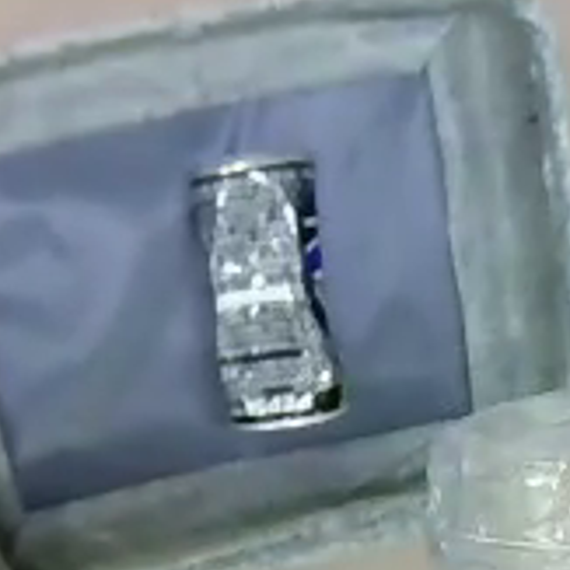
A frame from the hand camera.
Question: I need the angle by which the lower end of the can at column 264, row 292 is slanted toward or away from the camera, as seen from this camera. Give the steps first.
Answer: Ends: lower column 285, row 427; upper column 245, row 157
Axis, upper to lower (right, down, forward): (0.15, 0.98, 0.10)
Result: Away by 6 degrees

